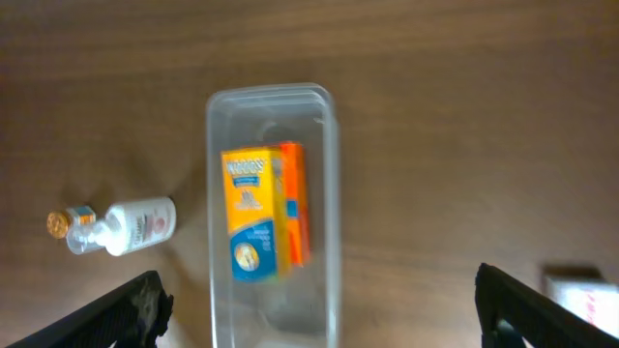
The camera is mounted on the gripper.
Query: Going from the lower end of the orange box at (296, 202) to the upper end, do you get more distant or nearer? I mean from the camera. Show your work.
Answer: Ends: upper (291, 141); lower (302, 265)
Axis, lower to upper (right, down, forward): [-0.08, -0.99, -0.10]
Result: Nearer.
